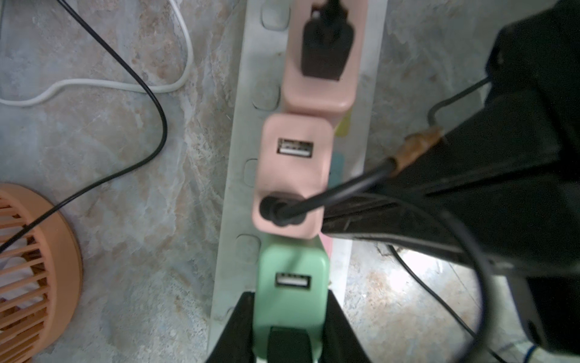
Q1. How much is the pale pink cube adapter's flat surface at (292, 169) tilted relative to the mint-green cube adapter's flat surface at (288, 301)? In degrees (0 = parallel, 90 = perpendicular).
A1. 3 degrees.

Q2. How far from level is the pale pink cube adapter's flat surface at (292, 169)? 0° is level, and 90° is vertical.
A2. 2 degrees.

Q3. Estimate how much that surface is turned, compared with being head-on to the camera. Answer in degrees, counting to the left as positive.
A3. 2

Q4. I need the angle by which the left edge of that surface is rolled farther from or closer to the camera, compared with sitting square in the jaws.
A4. 3 degrees farther from the camera.

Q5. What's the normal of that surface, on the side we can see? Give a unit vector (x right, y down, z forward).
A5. (-0.04, 0.02, -1.00)

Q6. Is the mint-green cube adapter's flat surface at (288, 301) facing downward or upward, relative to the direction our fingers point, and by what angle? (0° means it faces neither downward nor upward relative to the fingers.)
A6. 23 degrees upward.

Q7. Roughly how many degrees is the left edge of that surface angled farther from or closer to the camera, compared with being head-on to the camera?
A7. 0 degrees.

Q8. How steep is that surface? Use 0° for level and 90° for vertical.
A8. 4 degrees.

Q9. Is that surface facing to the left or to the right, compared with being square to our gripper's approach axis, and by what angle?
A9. 0 degrees.

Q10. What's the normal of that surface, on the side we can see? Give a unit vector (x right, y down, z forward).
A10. (0.01, 0.05, -1.00)

